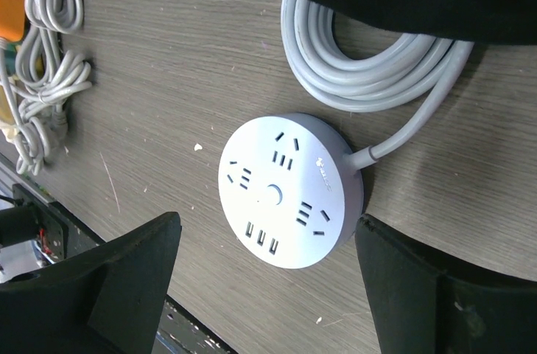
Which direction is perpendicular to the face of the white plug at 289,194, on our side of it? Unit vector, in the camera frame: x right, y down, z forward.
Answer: [-0.60, 0.19, -0.77]
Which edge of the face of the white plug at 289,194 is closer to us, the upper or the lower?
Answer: The upper edge
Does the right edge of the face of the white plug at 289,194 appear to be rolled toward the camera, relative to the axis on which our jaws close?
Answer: Yes
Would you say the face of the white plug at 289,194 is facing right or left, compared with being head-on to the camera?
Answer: Left
